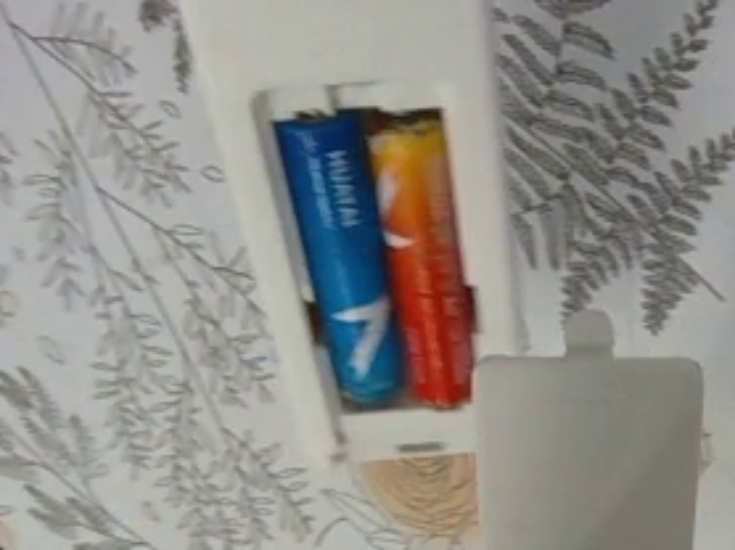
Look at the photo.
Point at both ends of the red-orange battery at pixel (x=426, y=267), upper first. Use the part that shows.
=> (x=404, y=118) and (x=447, y=407)
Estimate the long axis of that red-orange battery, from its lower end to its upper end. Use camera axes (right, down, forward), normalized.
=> [-0.15, -0.89, -0.44]
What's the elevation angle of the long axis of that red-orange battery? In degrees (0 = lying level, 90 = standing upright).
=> 22 deg
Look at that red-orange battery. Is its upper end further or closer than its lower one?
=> closer
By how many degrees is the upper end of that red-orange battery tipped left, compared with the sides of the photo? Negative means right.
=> 8
